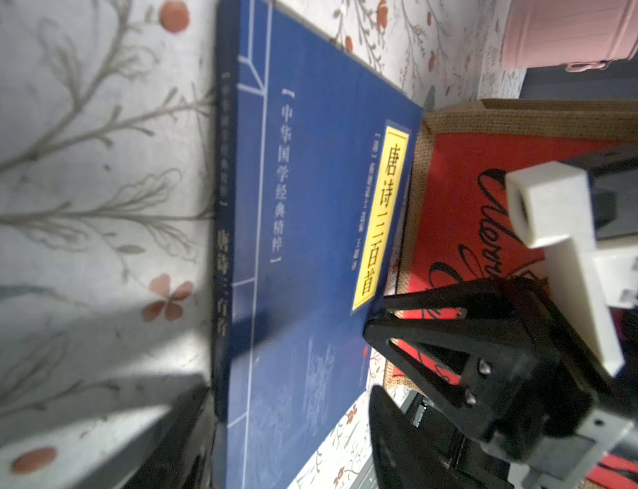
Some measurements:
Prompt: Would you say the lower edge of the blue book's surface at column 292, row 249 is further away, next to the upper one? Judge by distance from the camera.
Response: yes

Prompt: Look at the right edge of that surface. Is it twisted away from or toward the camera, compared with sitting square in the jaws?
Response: away from the camera

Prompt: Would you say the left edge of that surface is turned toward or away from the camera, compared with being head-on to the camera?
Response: toward the camera

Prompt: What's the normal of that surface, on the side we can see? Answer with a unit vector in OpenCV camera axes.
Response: [0.81, 0.26, -0.53]

